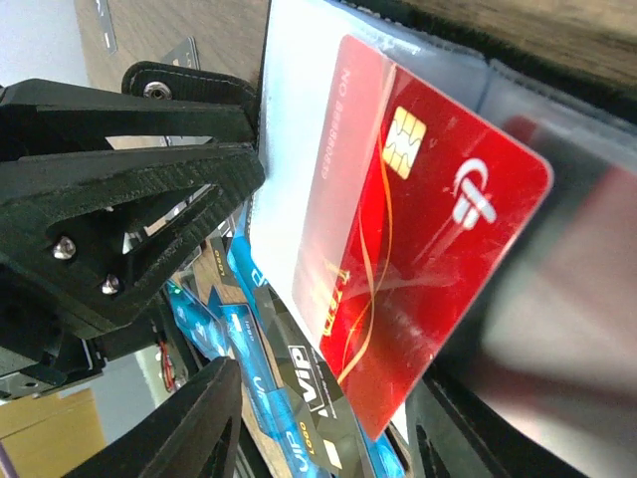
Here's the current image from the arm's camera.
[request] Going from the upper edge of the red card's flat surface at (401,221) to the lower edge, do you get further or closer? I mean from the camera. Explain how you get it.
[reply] Normal (right, down, forward): [-0.85, 0.20, -0.49]
Result: further
